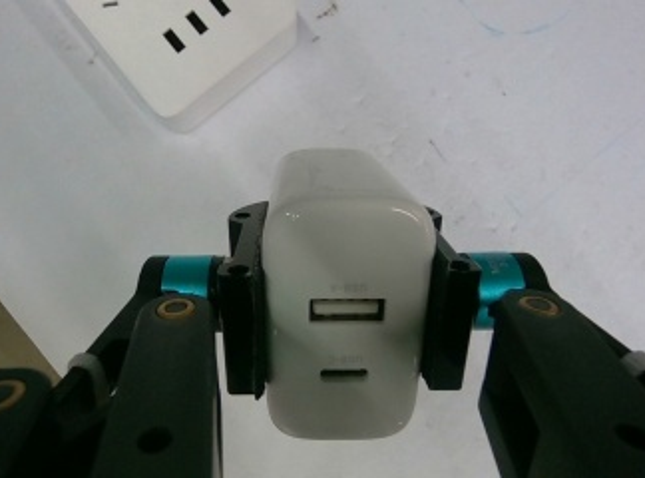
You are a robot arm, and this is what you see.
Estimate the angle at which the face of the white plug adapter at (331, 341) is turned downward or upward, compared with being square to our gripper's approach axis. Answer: 2 degrees downward
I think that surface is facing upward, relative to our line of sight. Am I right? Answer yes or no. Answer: no
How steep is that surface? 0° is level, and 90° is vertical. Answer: 21 degrees
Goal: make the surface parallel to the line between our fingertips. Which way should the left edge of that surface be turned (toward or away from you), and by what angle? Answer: turn it 1 degree toward me
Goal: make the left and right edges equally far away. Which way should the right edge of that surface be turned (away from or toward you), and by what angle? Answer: turn it 5 degrees toward me
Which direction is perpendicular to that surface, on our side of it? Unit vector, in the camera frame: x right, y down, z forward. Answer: (0.06, 0.34, -0.94)
